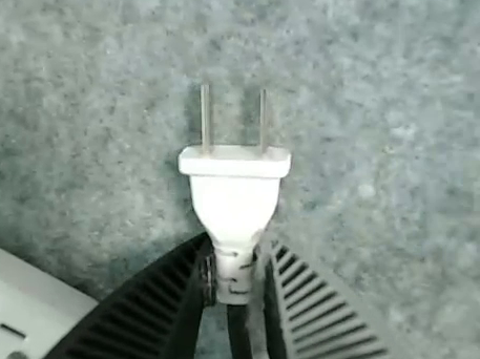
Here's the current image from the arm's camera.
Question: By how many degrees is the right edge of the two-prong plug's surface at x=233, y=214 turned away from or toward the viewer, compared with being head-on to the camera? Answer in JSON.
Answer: {"direction": "toward", "degrees": 7}

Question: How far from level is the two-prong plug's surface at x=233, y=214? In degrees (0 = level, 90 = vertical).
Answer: 3°.

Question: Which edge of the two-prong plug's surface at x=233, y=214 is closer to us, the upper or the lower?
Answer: Upper.

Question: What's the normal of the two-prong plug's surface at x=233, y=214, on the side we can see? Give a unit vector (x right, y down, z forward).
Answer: [-0.10, 0.36, -0.93]

